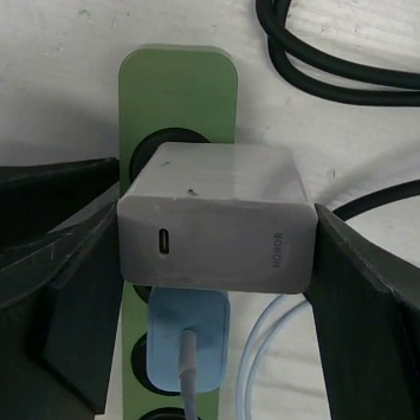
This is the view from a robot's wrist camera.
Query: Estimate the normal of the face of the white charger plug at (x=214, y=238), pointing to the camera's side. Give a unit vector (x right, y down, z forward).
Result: (-0.11, 0.33, -0.94)
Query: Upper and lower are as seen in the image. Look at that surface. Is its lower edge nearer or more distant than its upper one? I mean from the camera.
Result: More distant.
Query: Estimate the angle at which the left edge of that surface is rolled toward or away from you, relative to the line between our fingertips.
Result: 5° away.
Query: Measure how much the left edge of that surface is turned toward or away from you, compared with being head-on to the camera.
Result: 6° away.
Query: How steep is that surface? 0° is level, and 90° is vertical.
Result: 8°.
